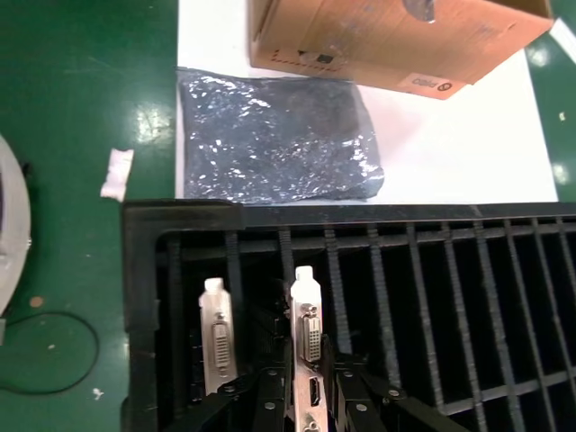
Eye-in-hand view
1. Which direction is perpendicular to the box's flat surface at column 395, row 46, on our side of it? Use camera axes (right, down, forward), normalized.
[0.03, 0.98, -0.20]
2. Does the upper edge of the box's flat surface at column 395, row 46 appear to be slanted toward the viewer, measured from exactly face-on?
Yes
